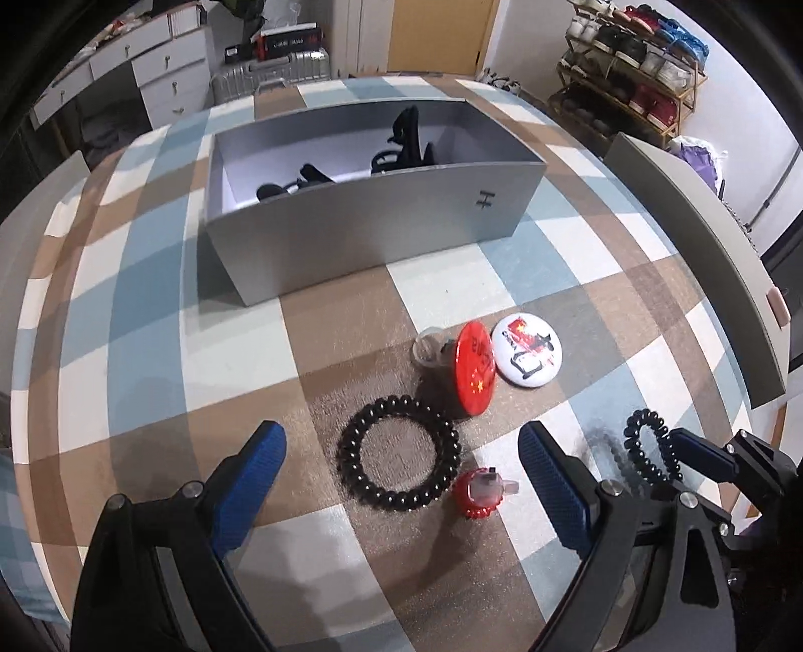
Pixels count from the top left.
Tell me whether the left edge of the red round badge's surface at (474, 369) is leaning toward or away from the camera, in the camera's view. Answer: Toward.
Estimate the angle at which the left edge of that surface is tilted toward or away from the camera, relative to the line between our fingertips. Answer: Toward by 48 deg.
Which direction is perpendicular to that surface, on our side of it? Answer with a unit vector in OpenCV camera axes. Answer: x=0.75, y=-0.10, z=-0.65
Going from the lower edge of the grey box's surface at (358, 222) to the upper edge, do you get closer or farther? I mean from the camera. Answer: Closer.
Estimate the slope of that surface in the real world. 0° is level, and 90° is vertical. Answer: 90 deg.
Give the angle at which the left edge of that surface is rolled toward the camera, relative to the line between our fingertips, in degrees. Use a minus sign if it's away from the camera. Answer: 23
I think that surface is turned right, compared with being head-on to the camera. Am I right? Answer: Yes.
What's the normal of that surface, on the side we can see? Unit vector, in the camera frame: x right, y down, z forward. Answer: x=0.40, y=0.83, z=-0.40
